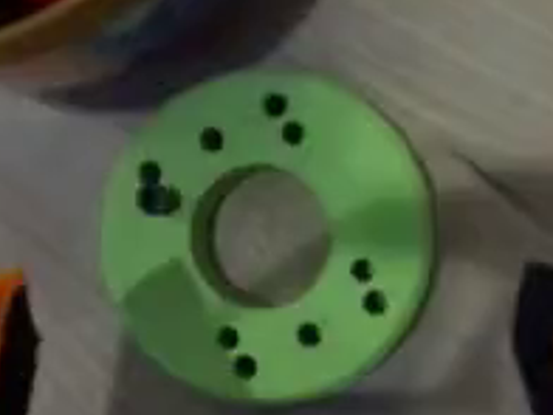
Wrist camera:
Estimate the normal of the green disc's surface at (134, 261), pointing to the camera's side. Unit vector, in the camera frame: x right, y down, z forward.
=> x=-0.18, y=-0.05, z=-0.98
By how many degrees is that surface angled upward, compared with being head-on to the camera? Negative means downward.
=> 0
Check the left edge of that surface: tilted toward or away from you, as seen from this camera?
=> Away from me
